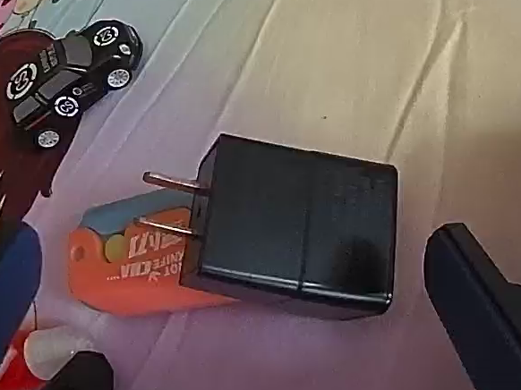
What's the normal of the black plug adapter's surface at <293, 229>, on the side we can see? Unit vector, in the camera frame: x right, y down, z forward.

(0.24, -0.26, -0.94)

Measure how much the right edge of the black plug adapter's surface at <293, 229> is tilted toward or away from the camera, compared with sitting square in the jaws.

10 degrees away from the camera

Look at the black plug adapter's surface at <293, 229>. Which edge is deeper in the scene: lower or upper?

the upper edge

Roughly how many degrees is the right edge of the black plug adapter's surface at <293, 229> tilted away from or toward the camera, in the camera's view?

17 degrees away from the camera

